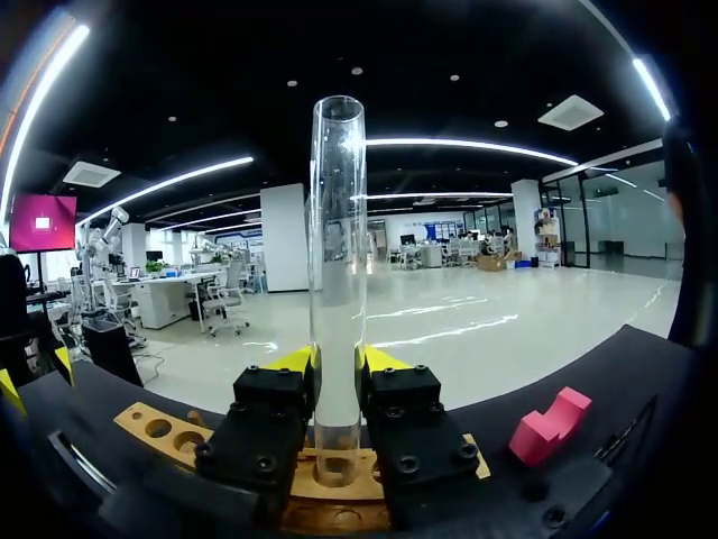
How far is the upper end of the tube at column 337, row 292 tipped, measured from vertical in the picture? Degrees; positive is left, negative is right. 0
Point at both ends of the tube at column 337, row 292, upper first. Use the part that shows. column 340, row 96 and column 338, row 485
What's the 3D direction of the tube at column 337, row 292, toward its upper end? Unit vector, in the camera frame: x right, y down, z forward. x=0.01, y=-1.00, z=0.03
